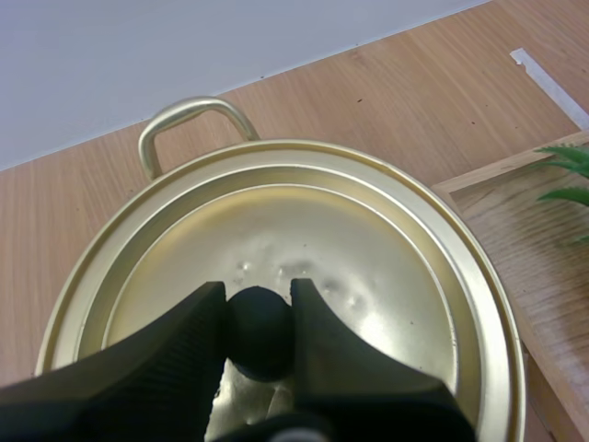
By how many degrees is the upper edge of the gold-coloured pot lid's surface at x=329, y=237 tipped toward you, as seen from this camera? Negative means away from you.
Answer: -20
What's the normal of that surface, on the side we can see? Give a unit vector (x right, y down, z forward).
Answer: (-0.08, -0.39, -0.92)
